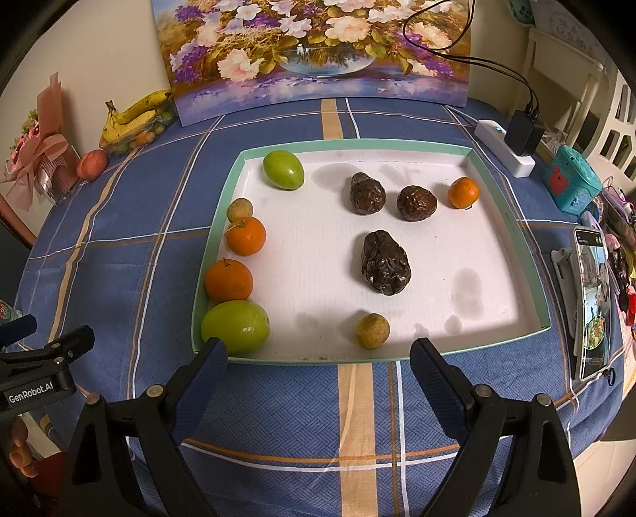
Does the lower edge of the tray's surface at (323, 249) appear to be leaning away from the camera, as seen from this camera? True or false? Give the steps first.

Normal (right, down, forward): [-0.09, -0.50, -0.86]
Result: False

